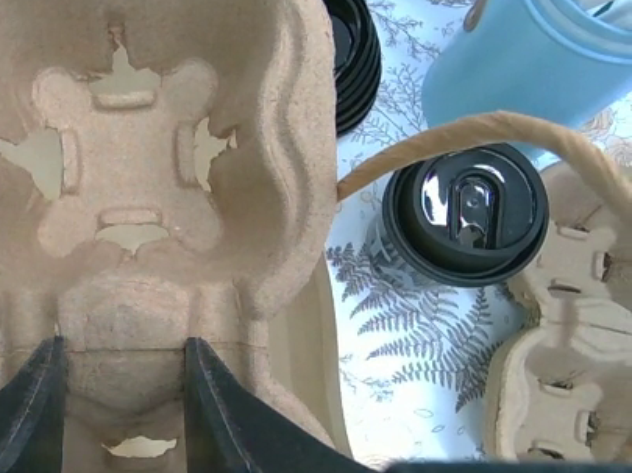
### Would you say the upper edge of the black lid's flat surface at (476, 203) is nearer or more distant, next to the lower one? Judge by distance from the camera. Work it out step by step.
Normal (right, down, forward): x=0.22, y=-0.26, z=-0.94
Result: More distant

